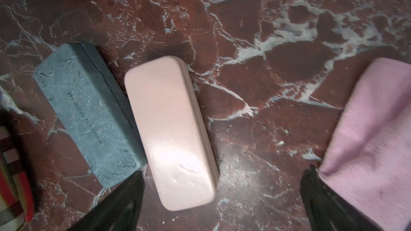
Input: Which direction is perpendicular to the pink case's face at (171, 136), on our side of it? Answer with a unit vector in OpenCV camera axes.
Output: [-0.20, 0.23, -0.95]
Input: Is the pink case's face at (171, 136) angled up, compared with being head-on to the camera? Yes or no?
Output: no
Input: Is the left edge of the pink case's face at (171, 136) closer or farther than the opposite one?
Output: farther
